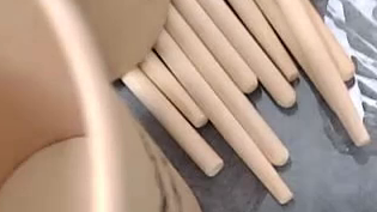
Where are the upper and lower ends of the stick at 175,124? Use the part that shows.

128,72 and 218,172

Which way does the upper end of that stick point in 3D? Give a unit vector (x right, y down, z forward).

[-0.59, -0.64, 0.49]

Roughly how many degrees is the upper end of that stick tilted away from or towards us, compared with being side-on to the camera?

29° away

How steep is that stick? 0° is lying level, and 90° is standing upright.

1°

